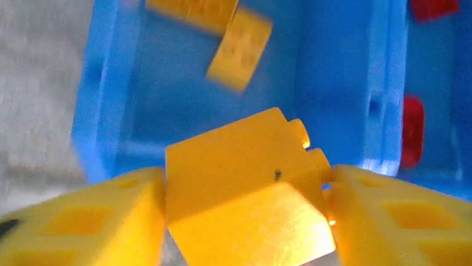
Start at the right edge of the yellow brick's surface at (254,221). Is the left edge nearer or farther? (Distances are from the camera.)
Nearer

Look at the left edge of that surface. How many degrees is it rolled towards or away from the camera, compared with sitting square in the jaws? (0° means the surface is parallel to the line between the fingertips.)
Towards by 10 degrees

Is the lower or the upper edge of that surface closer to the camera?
Upper

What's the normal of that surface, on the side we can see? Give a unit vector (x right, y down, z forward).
[0.15, 0.51, -0.85]

